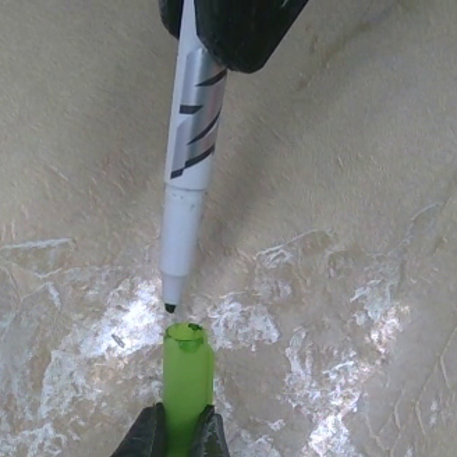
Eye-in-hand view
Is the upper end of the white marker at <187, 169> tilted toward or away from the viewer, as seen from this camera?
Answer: toward the viewer
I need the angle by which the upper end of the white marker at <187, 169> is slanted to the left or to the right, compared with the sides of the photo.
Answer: 7 deg to the right
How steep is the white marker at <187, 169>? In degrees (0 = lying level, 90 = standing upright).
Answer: 41 deg
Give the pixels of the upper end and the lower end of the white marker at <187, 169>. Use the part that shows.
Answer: <207, 2> and <171, 312>
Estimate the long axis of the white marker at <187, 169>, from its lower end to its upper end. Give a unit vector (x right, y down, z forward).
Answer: x=0.15, y=-0.92, z=-0.37
